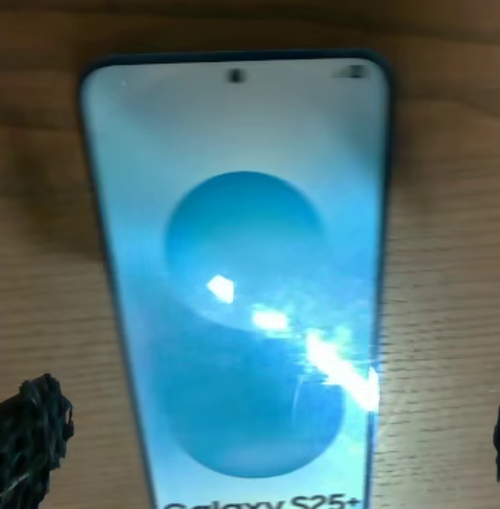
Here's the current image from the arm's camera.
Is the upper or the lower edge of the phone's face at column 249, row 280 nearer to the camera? The upper edge.
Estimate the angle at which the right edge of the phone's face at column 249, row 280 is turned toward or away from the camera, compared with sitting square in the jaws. Away from the camera by 4 degrees.
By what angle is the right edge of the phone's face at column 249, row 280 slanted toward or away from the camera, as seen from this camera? 0 degrees.
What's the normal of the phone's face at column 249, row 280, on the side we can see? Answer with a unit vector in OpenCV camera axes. [0.00, 0.37, -0.93]
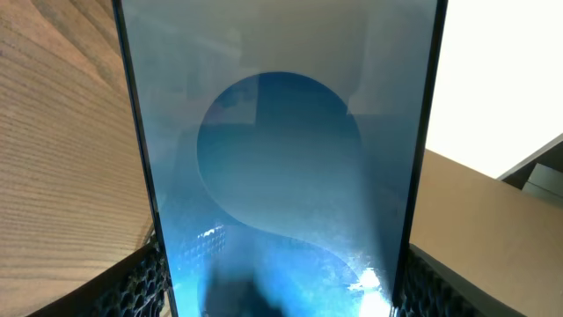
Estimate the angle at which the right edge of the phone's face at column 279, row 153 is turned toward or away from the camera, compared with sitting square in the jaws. Toward the camera by 3 degrees.
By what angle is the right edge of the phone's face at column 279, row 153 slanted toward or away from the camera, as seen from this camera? Toward the camera by 4 degrees.
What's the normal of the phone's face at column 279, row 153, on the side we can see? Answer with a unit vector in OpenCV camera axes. [-0.05, 0.33, -0.94]
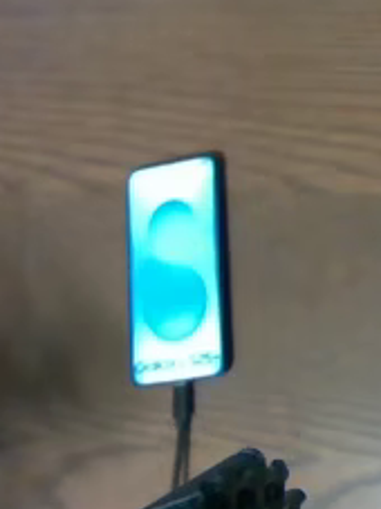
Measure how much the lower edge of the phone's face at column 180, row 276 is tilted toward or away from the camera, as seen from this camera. Toward the camera by 5 degrees.
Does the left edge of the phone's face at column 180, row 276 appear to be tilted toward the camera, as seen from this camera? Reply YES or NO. NO
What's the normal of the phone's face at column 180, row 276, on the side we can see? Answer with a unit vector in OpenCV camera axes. [-0.66, -0.09, -0.75]
